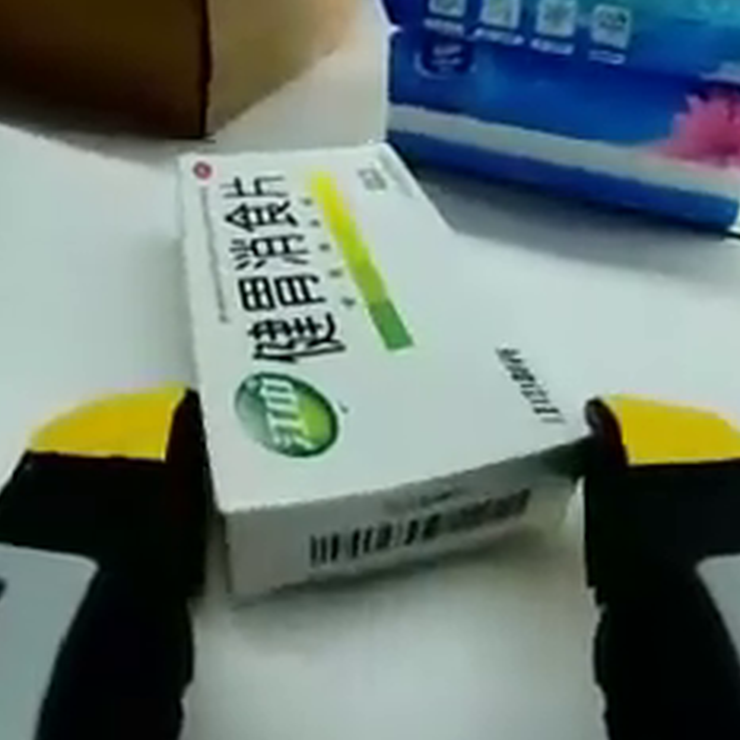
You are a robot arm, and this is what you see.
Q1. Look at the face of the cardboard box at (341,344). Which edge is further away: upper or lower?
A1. upper

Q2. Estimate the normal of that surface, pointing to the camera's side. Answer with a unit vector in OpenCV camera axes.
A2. x=0.08, y=-0.65, z=-0.76

